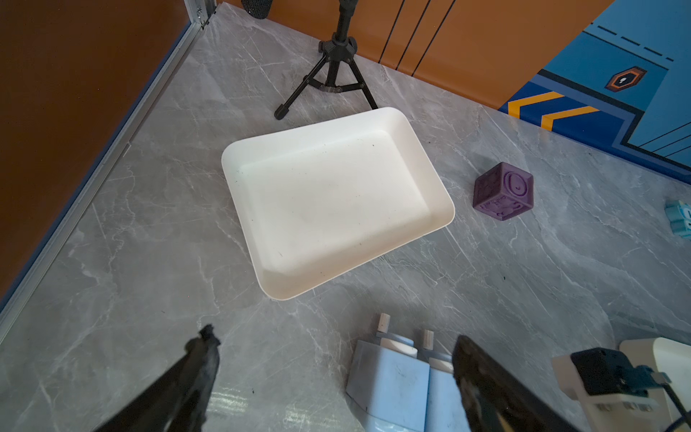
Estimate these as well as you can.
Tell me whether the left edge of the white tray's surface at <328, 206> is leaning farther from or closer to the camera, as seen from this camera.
closer
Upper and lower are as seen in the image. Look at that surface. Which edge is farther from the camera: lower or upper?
upper
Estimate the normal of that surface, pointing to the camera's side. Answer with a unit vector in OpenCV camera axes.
(0.23, -0.34, -0.91)
